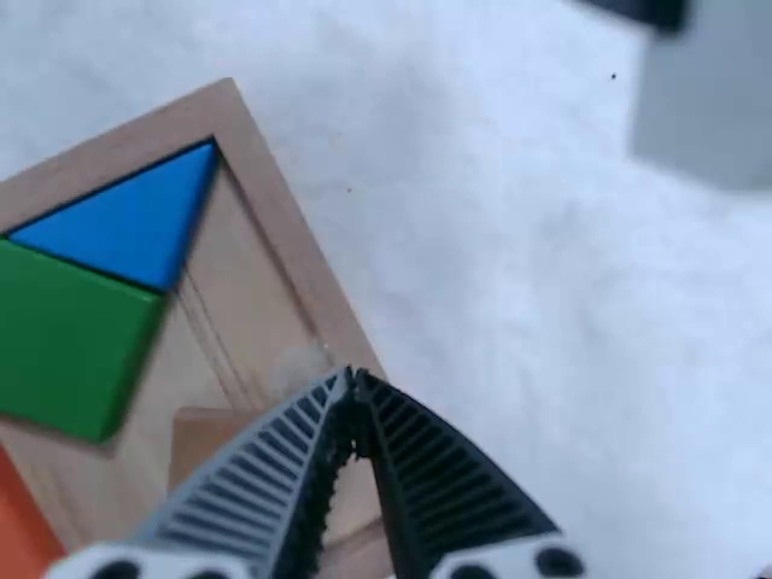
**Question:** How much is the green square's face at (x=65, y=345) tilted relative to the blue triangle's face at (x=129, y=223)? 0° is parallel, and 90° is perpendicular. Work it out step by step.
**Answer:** Normal (right, down, forward): [0.12, 0.04, -0.99]
Other normal: [0.10, -0.06, -0.99]
Result: 6°

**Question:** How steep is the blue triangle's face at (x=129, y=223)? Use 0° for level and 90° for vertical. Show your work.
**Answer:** Normal (right, down, forward): [0.10, -0.06, -0.99]
Up: [0.10, -0.02, -1.00]
Result: 2°

